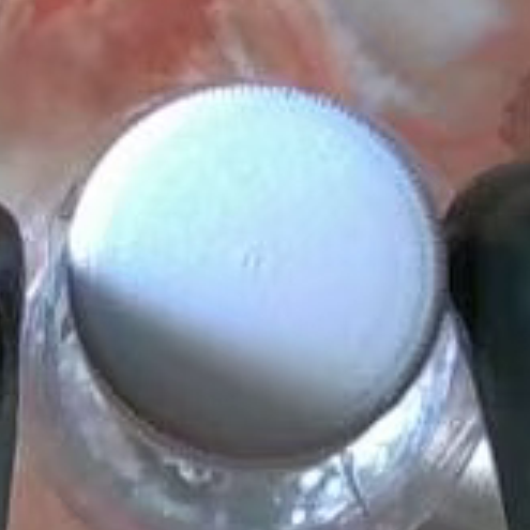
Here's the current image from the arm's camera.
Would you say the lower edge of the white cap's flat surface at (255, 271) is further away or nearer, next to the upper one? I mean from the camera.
Nearer
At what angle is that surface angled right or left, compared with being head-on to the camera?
1° right
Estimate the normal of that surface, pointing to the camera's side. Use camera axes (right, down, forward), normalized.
x=0.02, y=-0.18, z=-0.98
